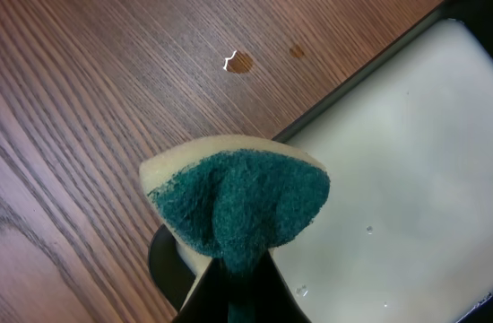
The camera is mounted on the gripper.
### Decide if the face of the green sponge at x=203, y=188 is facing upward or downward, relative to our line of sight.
Down.

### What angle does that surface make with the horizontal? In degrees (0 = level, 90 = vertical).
15 deg.

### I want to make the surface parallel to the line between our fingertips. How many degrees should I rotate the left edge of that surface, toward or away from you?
Turn it away from me by 13 deg.

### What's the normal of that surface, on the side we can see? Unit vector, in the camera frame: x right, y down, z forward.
[0.23, 0.12, -0.97]

